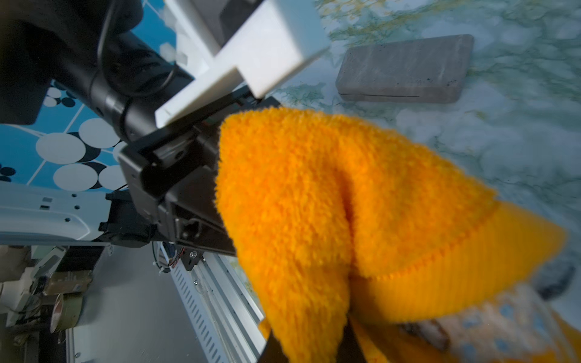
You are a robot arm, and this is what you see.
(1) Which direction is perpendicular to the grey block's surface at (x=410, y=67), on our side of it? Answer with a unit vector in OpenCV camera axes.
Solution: x=-0.52, y=-0.32, z=-0.79
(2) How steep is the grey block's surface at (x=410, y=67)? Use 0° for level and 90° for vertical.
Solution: 3°
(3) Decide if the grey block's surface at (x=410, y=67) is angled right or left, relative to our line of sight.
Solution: left
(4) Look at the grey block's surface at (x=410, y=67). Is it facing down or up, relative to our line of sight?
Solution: up
